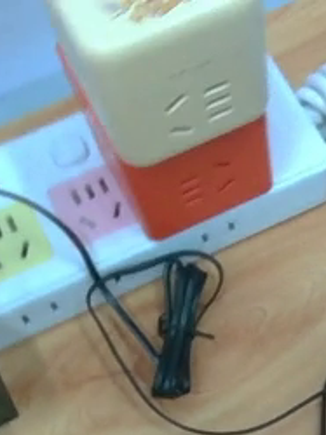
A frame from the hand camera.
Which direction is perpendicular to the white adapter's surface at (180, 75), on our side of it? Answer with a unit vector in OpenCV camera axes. (0.39, 0.76, -0.52)
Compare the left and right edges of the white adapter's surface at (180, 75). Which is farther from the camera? Right
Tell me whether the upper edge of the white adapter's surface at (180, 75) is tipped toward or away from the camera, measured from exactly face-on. Toward
